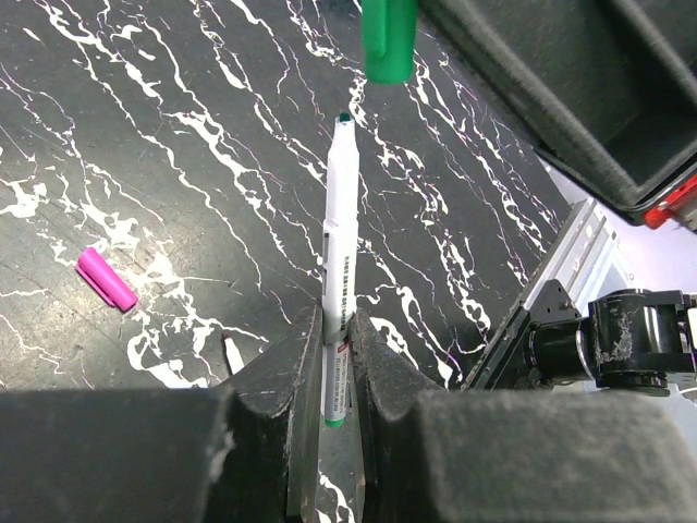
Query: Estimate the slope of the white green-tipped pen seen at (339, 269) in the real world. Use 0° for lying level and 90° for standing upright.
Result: 41 degrees.
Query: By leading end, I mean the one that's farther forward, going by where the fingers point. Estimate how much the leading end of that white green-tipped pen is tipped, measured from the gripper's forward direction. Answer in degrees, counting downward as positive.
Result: -72
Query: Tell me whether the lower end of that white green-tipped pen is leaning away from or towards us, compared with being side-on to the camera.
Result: Away.
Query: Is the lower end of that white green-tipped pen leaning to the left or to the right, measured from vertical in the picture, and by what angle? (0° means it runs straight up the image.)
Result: Left by 2 degrees.
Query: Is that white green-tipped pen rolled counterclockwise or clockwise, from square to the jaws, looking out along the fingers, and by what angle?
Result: CW by 2 degrees.
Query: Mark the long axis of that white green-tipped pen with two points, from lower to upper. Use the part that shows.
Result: (333, 426) and (345, 113)
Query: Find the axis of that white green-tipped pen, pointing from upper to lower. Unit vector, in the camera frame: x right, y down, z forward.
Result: [-0.04, 0.85, 0.52]
